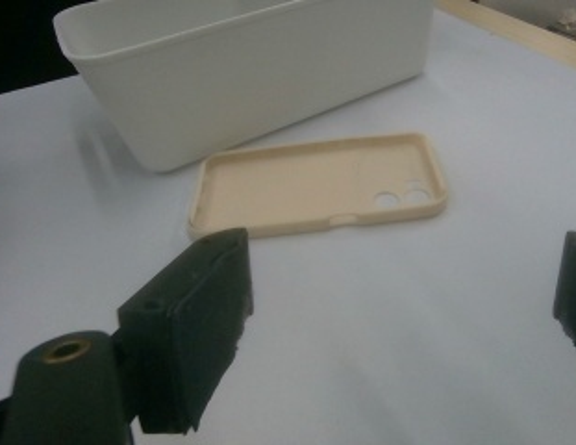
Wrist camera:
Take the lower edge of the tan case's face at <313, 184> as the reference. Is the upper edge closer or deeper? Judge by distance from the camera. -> deeper
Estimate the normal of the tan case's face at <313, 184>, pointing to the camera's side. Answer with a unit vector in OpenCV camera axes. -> x=-0.17, y=-0.66, z=-0.73
